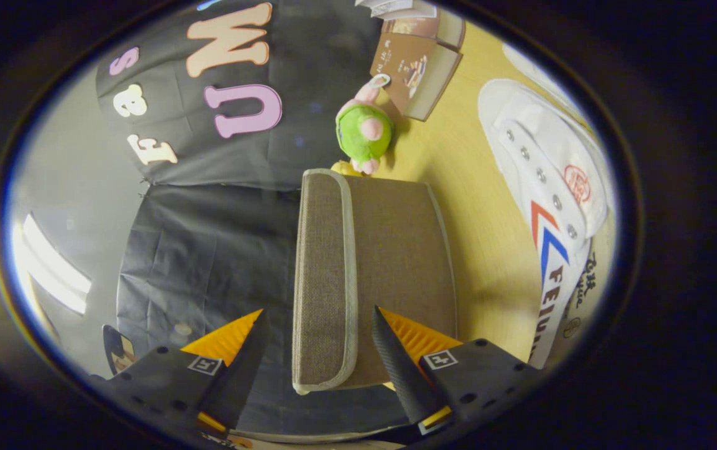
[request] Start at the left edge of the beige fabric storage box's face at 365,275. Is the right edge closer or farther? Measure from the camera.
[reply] farther
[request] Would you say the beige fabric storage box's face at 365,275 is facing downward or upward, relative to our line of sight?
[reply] upward
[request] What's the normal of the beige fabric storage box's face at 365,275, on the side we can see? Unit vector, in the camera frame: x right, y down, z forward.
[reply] [0.30, -0.48, -0.83]
